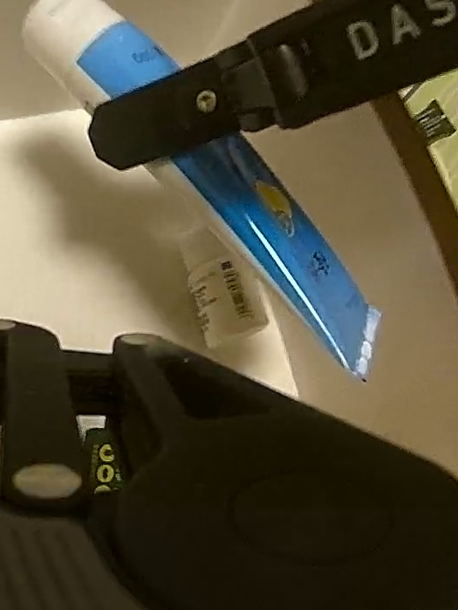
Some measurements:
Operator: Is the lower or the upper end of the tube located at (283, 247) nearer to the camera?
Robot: The upper end.
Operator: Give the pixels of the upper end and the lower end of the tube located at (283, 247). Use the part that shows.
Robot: (177, 133) and (380, 366)
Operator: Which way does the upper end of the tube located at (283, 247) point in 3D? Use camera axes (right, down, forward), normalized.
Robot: x=-0.61, y=-0.59, z=-0.53
